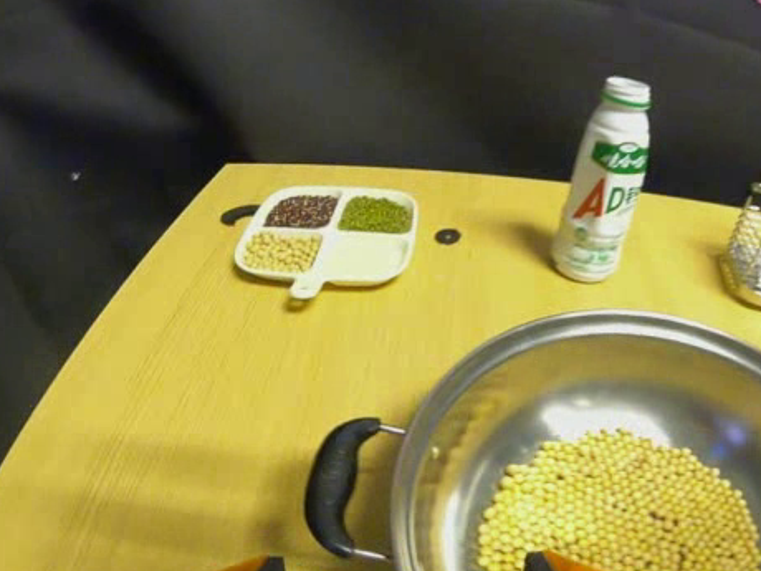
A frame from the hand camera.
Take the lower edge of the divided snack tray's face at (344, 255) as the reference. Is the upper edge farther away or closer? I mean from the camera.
farther away
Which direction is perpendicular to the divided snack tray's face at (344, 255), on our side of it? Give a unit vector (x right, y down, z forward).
x=0.04, y=-0.76, z=-0.64
